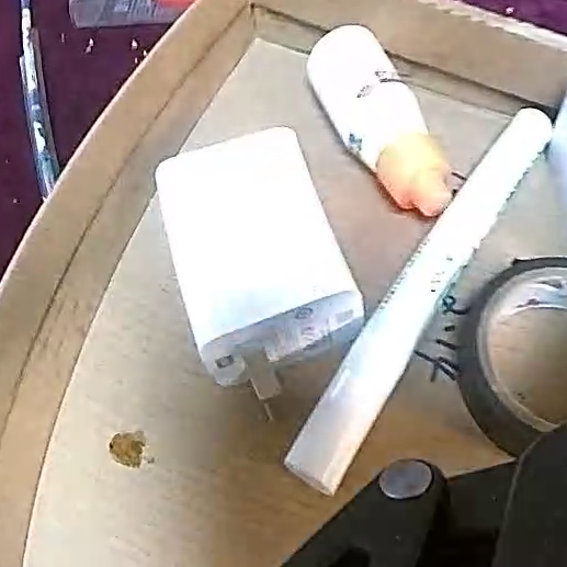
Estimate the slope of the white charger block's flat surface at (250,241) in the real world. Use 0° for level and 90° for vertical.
2°
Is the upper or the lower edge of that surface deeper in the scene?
Upper
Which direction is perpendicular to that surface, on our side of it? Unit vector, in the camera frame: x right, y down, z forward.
(-0.12, -0.45, -0.89)
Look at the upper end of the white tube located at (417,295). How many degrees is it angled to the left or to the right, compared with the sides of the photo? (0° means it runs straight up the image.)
Right by 33°
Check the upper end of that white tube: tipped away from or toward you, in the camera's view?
Away
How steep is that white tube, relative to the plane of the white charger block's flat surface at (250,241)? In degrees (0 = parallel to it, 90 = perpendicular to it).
1°
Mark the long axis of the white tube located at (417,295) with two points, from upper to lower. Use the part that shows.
(543,112) and (306,482)
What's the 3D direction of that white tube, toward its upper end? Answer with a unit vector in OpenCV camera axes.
(0.61, -0.73, 0.31)
